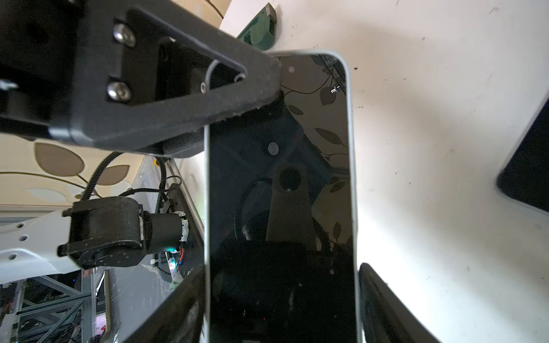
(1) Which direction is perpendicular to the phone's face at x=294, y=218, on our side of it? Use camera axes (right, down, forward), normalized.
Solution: x=-0.08, y=-0.04, z=-1.00
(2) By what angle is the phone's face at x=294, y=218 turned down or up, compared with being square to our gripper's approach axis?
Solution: Up by 30 degrees
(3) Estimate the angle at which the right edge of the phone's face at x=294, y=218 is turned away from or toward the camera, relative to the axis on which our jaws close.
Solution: Toward the camera by 3 degrees
